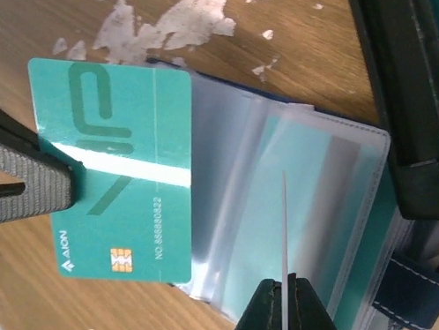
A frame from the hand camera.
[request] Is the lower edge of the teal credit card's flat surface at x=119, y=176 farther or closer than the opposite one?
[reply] Farther.
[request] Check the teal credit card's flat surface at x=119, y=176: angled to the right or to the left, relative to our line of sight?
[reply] Left.
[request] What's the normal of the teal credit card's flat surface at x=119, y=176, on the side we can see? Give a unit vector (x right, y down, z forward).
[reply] x=-0.13, y=0.26, z=-0.96
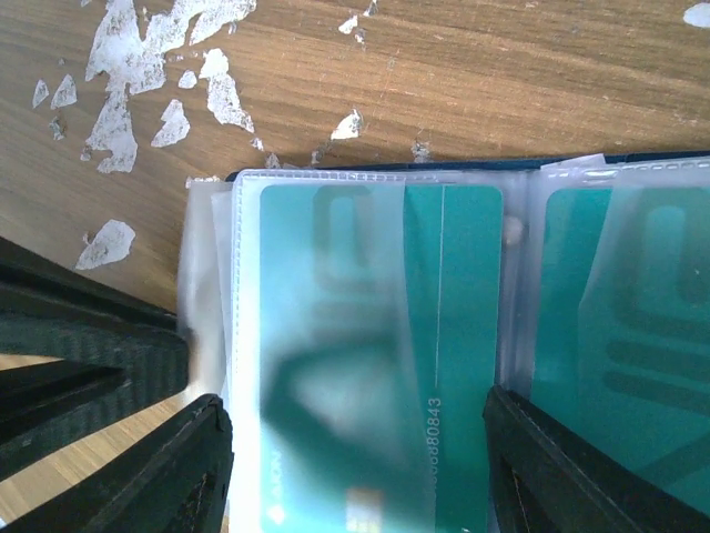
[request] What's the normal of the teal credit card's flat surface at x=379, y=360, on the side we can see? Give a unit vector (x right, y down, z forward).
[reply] x=-0.26, y=0.06, z=-0.96
